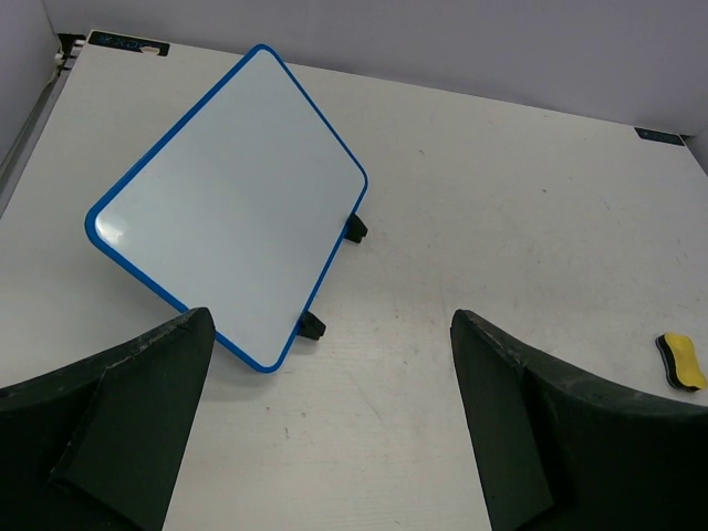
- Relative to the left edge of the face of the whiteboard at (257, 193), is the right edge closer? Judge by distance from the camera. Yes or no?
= no
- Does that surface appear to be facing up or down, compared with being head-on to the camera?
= up
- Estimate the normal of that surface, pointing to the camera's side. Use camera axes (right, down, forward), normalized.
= x=0.71, y=-0.07, z=-0.70
